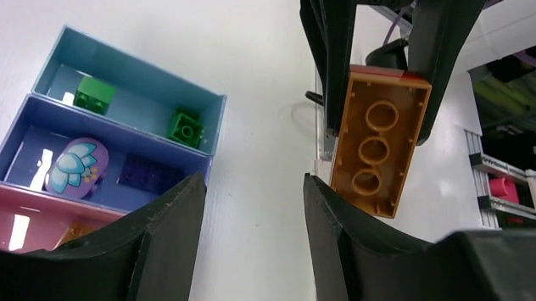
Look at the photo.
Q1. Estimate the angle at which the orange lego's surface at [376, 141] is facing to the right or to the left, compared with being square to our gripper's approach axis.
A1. 14 degrees to the left.

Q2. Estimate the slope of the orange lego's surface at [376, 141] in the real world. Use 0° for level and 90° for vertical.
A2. 62 degrees.

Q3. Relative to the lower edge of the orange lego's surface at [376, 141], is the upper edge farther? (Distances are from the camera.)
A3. No.

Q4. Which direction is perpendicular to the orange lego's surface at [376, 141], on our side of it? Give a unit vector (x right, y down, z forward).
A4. [-0.21, 0.43, -0.88]

